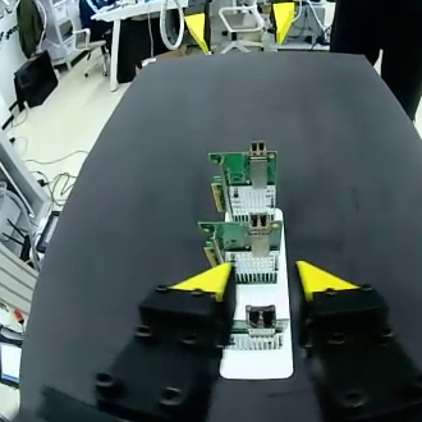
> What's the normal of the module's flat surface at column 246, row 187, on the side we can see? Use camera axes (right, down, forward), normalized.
x=-0.21, y=0.74, z=-0.64
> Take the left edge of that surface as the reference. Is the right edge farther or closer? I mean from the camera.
closer
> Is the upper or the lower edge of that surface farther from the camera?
lower
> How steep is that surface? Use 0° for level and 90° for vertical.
82 degrees
